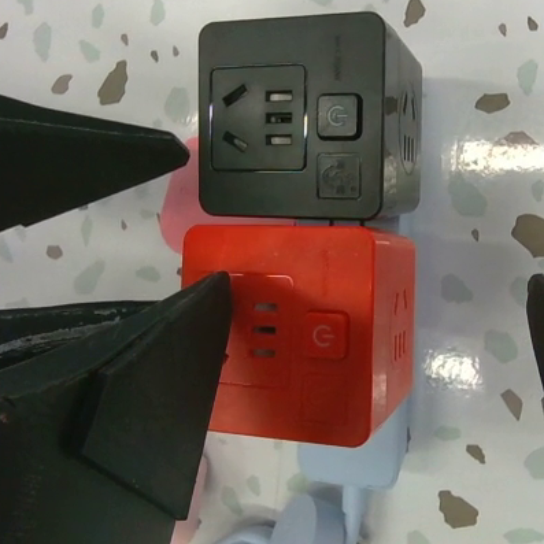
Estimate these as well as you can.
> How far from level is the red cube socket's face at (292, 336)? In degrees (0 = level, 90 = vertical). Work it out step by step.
Normal (right, down, forward): x=-0.39, y=0.08, z=-0.92
Up: x=-0.43, y=0.14, z=-0.89
Result: 4°
